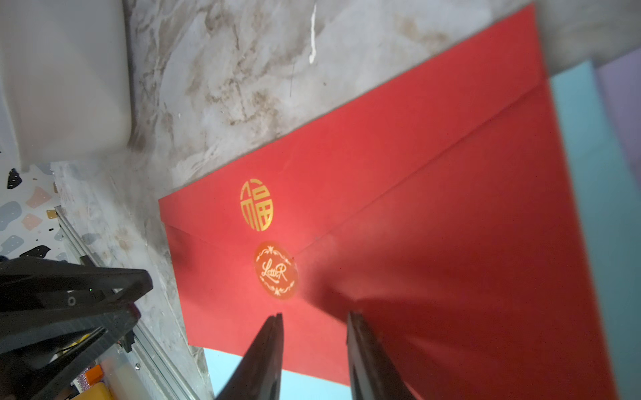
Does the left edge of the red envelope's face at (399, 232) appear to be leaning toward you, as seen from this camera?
no
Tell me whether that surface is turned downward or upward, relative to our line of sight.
down
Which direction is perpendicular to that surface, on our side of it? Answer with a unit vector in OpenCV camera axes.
[-0.53, 0.18, -0.83]
